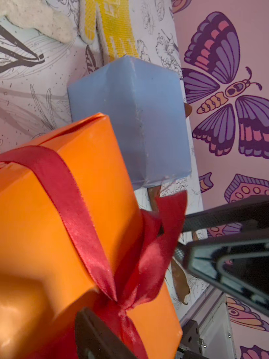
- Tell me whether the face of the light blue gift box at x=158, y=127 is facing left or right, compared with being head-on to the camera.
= right
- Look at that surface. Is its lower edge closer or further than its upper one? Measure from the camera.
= closer
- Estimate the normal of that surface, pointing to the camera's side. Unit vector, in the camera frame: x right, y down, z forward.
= [0.88, -0.12, -0.45]
